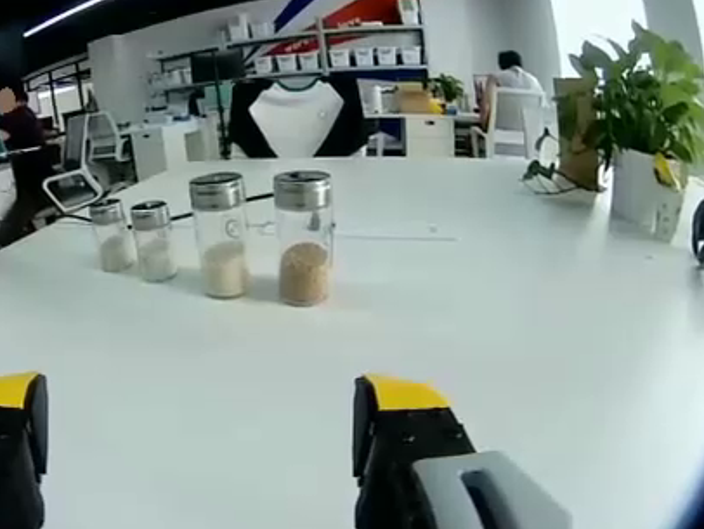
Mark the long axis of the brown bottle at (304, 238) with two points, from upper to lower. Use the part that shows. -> (302, 171) and (304, 306)
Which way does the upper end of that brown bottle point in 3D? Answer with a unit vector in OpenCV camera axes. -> [0.03, -0.91, -0.41]
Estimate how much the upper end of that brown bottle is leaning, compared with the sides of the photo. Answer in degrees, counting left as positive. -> 1
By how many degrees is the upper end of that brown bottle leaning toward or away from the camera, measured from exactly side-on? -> 21 deg toward.
